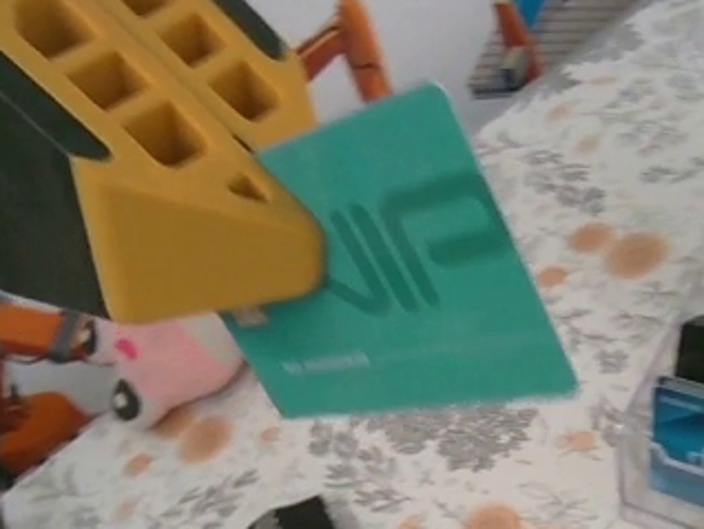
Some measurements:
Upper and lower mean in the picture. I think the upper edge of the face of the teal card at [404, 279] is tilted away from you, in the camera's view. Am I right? Nope
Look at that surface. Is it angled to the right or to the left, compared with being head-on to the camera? To the left
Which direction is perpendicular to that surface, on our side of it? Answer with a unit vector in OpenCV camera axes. [-0.57, 0.49, -0.66]
